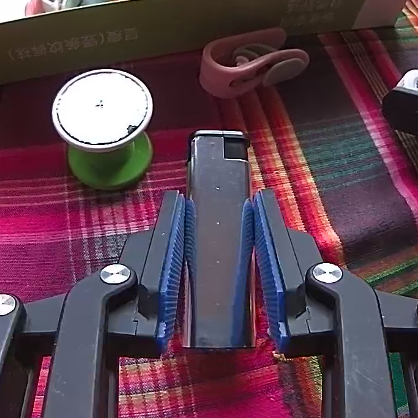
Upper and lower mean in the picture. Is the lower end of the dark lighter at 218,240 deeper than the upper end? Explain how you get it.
Ends: lower 222,349; upper 214,129
Axis, upper to lower (right, down, forward): (0.02, 0.92, -0.39)
Result: no

